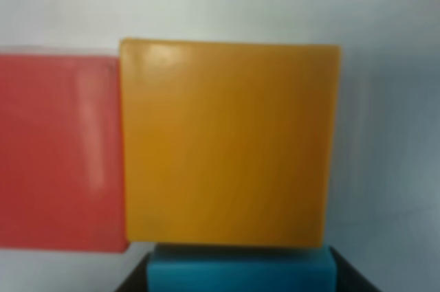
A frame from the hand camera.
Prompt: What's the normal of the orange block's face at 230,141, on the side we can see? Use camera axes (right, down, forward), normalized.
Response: x=-0.03, y=0.23, z=-0.97

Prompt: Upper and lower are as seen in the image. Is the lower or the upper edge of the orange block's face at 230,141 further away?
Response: Lower.

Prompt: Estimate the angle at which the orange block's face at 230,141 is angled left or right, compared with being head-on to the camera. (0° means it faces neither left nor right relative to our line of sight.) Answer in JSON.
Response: {"direction": "none", "degrees": 0}

